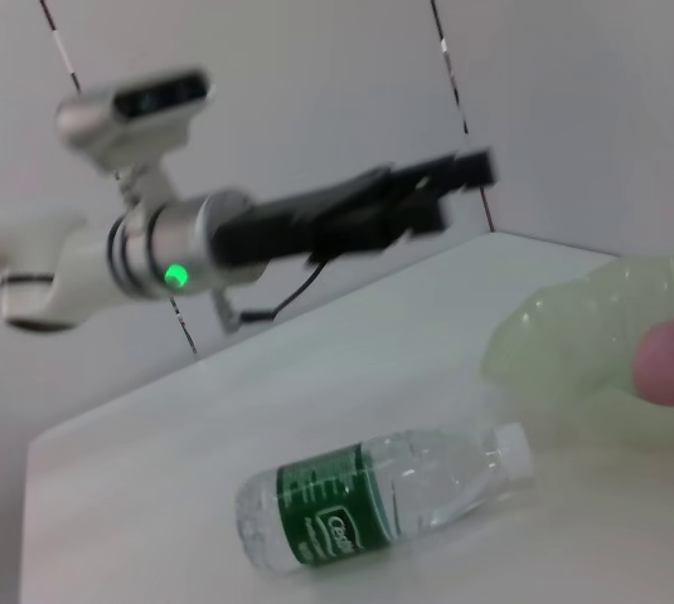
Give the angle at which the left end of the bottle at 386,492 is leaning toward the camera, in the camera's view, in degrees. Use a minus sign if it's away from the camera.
2
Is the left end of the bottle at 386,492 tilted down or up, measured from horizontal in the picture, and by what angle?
down by 17°
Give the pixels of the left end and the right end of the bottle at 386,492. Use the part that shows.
239,536 and 529,450
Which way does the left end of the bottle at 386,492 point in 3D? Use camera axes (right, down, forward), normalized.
(-0.96, 0.26, -0.04)
